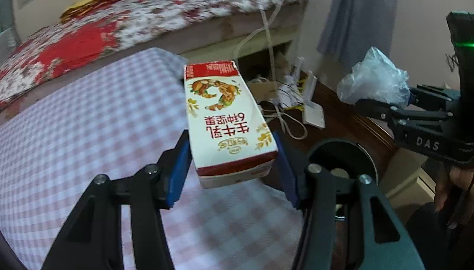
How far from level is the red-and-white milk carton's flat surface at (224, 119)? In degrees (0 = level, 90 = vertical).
6 degrees

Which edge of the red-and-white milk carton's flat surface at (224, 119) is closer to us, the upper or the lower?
lower

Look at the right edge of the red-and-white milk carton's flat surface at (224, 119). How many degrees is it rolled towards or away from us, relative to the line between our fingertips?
1 degree away

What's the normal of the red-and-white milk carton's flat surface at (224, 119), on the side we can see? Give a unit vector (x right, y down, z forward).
[0.05, -0.52, -0.86]

